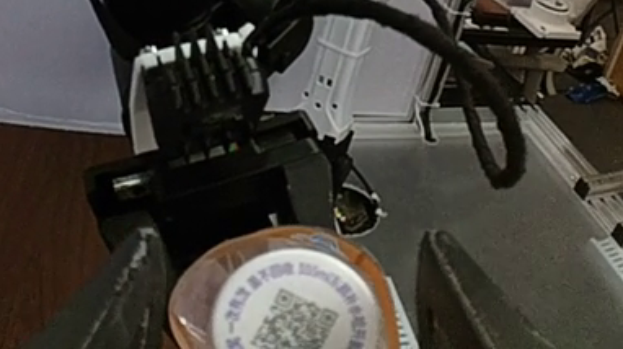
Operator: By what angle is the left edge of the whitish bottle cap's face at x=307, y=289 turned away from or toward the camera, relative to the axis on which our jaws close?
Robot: 0 degrees
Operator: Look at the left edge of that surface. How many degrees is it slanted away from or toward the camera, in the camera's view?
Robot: toward the camera by 2 degrees
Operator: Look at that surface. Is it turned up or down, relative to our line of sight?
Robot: up
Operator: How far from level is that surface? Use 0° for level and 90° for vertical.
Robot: 20 degrees
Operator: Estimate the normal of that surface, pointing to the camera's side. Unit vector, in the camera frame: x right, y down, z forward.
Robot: [0.04, -0.51, -0.86]
